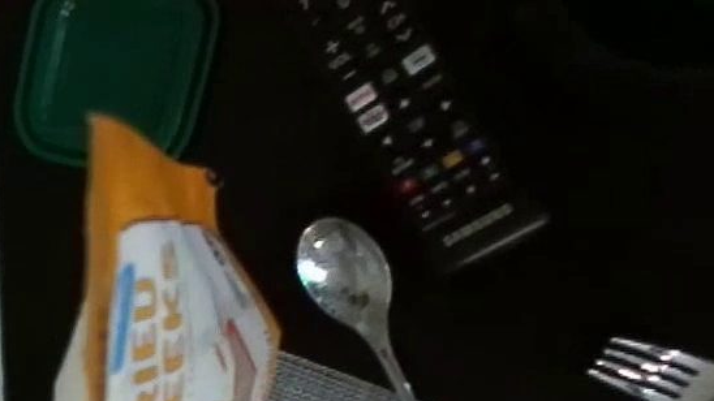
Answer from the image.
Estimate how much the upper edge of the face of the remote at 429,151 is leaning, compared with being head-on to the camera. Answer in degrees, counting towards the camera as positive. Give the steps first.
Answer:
Normal (right, down, forward): [-0.07, 0.00, -1.00]
Result: -2
